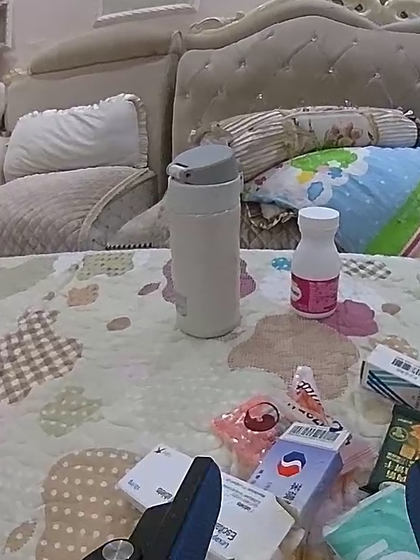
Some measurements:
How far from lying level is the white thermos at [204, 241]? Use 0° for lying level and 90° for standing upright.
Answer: 89 deg.
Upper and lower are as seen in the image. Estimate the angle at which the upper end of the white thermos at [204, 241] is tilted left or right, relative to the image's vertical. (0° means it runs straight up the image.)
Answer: 3 deg left.
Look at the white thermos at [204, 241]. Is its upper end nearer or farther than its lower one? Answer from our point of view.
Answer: Nearer.
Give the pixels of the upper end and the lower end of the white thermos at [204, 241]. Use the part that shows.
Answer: [201, 145] and [211, 338]
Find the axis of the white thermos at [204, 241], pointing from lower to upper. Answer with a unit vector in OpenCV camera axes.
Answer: [-0.06, -0.87, -0.49]
